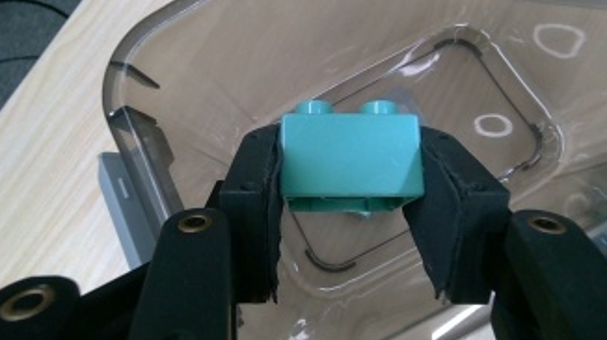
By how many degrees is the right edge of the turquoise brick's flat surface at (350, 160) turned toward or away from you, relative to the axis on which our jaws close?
Toward by 2°.

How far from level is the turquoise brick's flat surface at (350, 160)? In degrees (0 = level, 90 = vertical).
7°.

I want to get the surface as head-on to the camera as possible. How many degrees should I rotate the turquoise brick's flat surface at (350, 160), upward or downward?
Turn it down by 8°.

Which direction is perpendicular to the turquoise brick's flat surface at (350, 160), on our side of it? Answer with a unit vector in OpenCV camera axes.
[-0.04, -0.12, -0.99]

